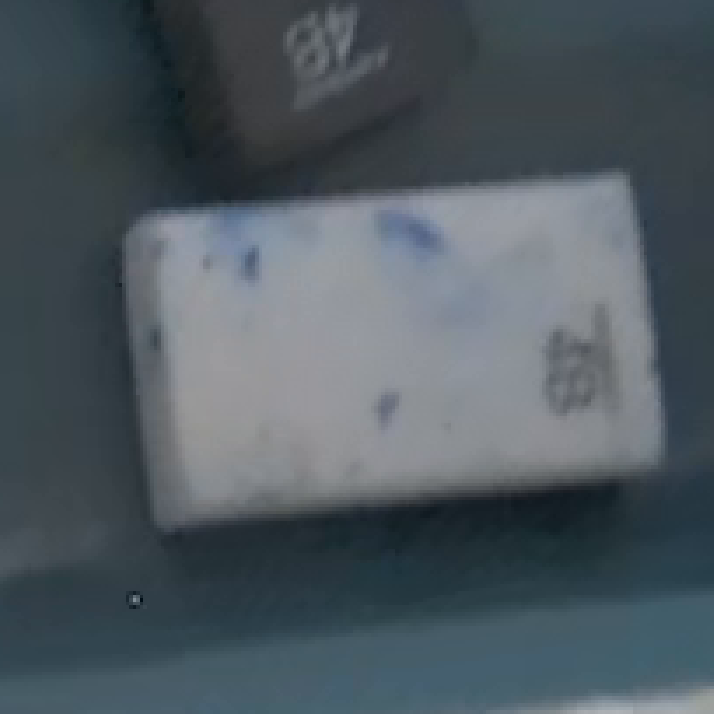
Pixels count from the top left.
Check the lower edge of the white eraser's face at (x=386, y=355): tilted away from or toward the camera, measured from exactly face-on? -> toward the camera
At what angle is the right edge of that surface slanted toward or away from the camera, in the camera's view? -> away from the camera by 22 degrees
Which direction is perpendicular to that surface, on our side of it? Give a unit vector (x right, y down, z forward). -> (0.36, -0.14, -0.92)
